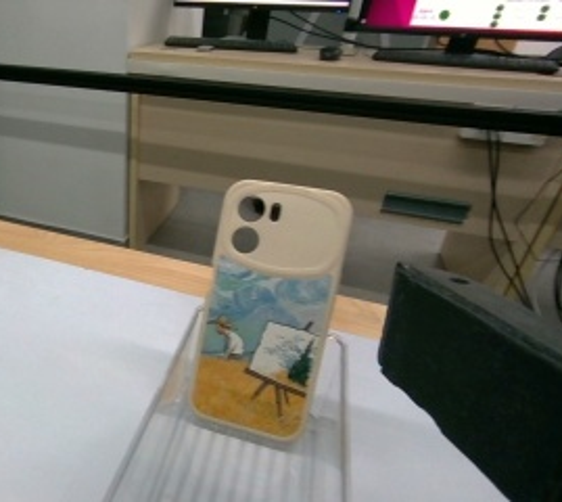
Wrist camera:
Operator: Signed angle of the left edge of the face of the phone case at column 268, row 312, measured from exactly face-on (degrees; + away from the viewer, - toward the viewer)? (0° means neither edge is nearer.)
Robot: 2
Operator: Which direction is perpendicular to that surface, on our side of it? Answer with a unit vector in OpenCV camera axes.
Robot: x=-0.01, y=0.03, z=-1.00
